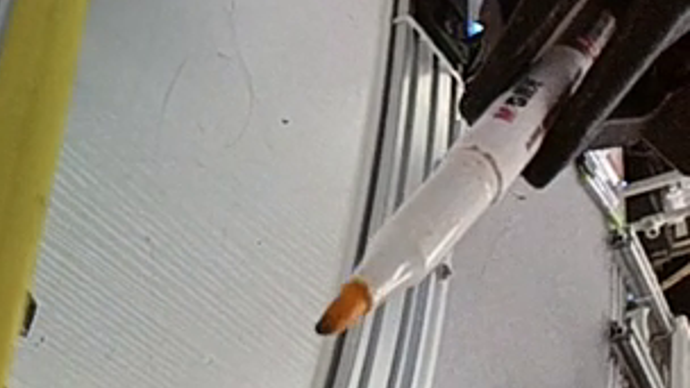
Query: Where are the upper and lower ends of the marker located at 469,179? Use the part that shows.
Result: 603,8 and 319,333
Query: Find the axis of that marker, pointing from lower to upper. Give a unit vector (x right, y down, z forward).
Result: [0.60, -0.51, 0.62]
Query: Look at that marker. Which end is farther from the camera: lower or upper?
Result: upper
